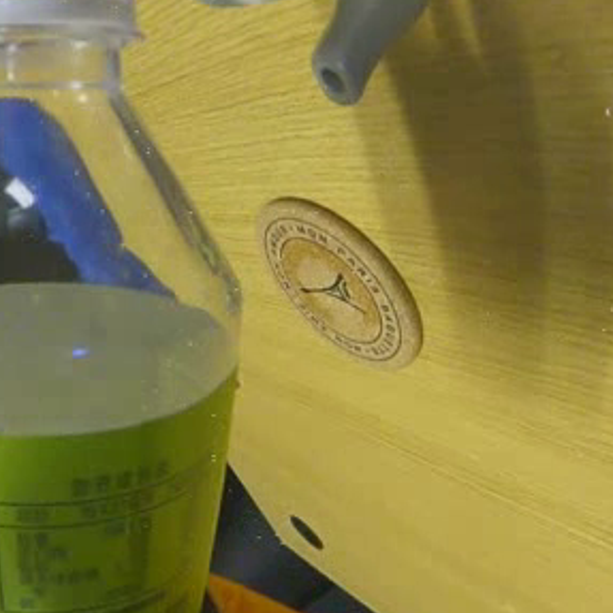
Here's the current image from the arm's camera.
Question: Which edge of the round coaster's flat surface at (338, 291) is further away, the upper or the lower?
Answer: lower

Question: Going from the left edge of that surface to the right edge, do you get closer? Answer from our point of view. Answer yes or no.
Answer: yes

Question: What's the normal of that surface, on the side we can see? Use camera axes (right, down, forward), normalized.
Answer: (-0.66, 0.62, -0.41)

